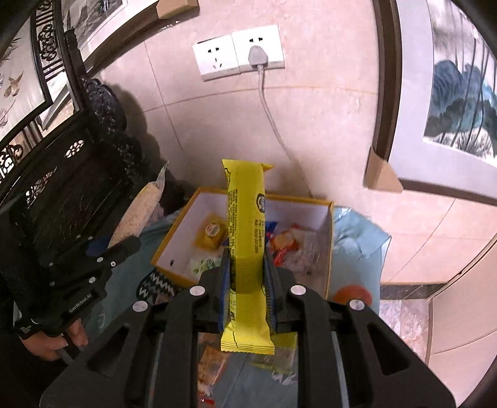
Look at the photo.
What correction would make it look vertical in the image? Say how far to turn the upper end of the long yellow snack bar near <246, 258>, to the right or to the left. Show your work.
Ends: upper <245, 159>; lower <248, 355>
Result: turn it right by 1 deg

